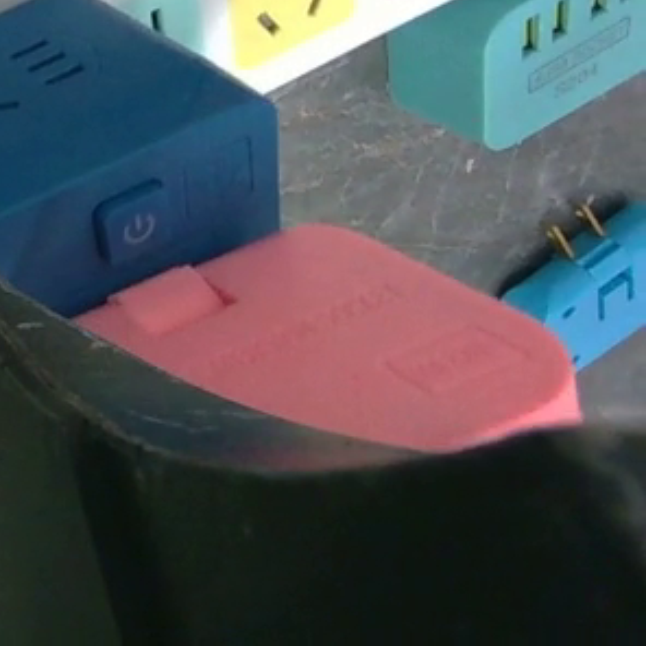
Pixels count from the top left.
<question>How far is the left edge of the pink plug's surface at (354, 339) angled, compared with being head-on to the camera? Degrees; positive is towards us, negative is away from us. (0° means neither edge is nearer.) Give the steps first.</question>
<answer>Normal (right, down, forward): x=-0.04, y=-0.80, z=-0.60
Result: -2</answer>
